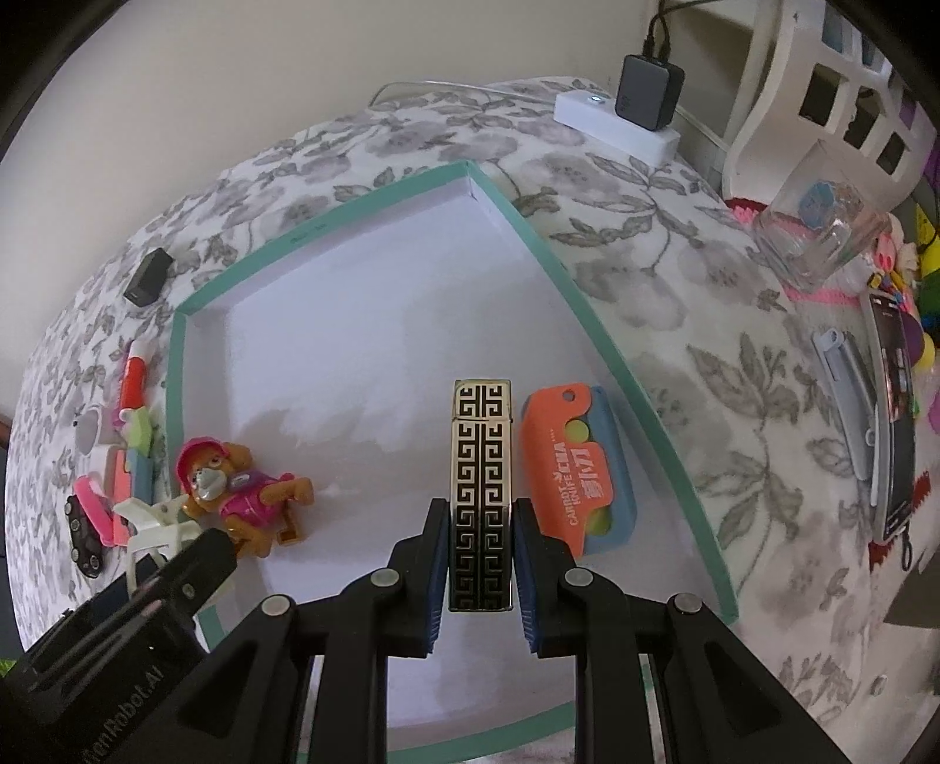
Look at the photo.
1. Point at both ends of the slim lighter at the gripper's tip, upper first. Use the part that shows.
480,379 and 479,613
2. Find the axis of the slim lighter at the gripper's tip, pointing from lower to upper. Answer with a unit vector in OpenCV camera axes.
x=0.01, y=-0.92, z=0.39
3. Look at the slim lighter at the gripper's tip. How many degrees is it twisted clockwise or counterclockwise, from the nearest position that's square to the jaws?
0 deg.
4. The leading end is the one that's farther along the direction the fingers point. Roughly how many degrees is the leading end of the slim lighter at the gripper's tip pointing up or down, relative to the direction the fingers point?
Up by 57 deg.
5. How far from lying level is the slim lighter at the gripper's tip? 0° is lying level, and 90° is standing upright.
1 deg.
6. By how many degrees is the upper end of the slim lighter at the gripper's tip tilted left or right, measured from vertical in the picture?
0 deg.
